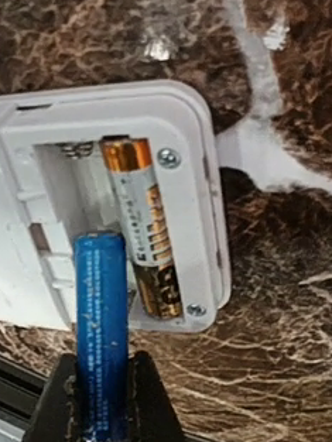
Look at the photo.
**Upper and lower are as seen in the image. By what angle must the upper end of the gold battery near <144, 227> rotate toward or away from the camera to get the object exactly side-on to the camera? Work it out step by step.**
Ends: upper <122, 135>; lower <165, 319>
Axis, lower to upper (right, down, forward): x=-0.17, y=-0.80, z=-0.58
Result: Turn it away from the camera by 37°.

